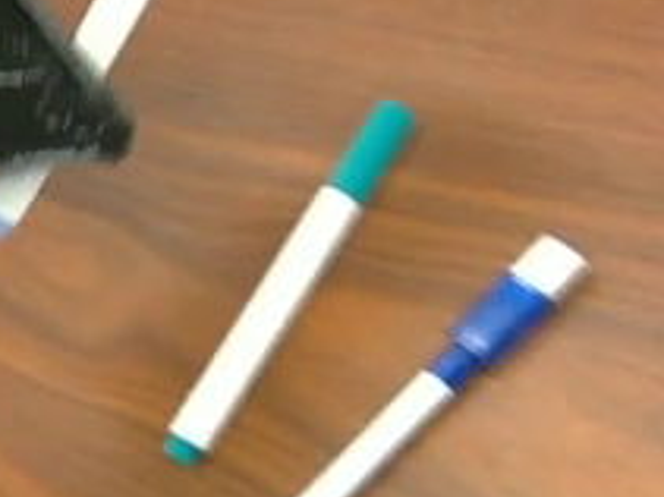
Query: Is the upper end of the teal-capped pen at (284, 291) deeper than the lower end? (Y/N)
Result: Y
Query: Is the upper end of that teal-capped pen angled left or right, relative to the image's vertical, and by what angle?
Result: Right by 32°
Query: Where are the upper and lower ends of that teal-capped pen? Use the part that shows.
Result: (401, 105) and (177, 459)
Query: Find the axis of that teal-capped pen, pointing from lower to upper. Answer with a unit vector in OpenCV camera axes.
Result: [0.50, -0.85, 0.20]
